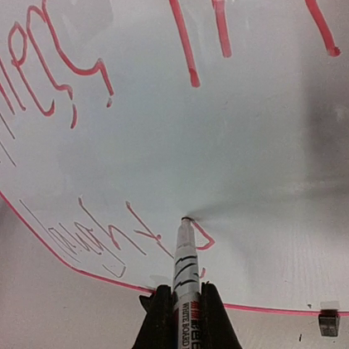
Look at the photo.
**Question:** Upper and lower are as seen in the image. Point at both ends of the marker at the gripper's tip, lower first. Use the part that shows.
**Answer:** (187, 348) and (186, 217)

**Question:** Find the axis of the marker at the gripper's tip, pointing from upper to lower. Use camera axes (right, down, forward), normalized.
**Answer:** (-0.04, 0.27, -0.96)

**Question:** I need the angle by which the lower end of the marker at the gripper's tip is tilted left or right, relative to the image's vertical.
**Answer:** 0 degrees

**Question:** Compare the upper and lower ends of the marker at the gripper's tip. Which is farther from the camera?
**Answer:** Upper

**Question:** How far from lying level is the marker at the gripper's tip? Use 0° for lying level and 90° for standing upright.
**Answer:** 42 degrees

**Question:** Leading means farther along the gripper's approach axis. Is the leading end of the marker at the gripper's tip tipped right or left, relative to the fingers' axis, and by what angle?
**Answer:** Left by 1 degree

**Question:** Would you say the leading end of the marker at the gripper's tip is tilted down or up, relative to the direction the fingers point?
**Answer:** Down

